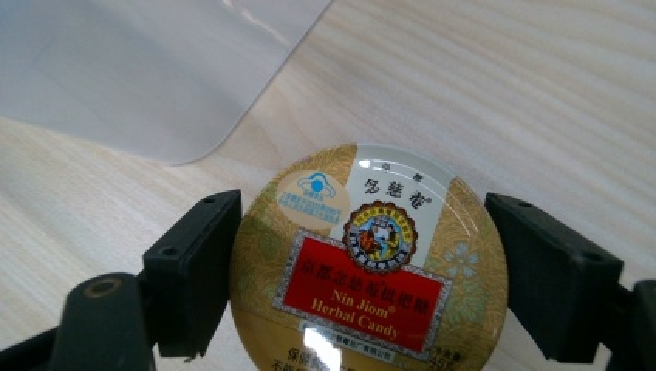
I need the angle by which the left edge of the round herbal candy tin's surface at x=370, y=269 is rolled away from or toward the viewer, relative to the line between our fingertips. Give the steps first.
Normal (right, down, forward): (-0.06, -0.08, -0.99)
Line between the fingertips: (1.00, 0.01, 0.01)
Result: 4 deg away
